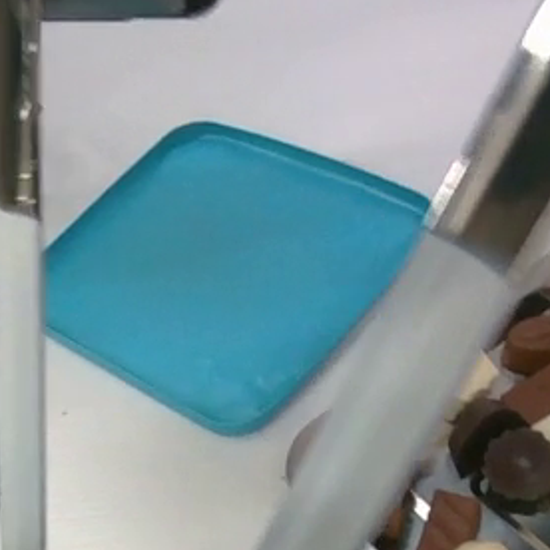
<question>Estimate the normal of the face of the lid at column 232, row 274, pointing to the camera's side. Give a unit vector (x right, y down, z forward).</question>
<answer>x=-0.09, y=-0.69, z=-0.72</answer>
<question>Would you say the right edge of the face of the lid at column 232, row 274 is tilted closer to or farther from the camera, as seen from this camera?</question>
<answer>Closer</answer>
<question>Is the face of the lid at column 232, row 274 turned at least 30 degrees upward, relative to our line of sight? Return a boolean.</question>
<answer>True</answer>
